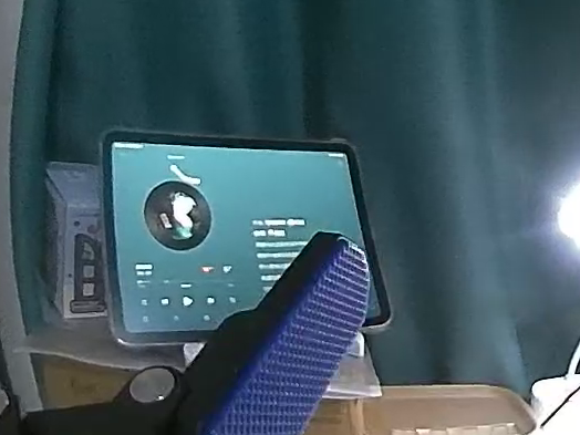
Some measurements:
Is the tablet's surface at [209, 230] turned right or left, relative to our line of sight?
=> Right.
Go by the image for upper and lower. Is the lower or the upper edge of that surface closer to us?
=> The lower edge.
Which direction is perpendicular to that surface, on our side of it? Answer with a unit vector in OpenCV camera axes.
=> [0.26, -0.38, -0.89]
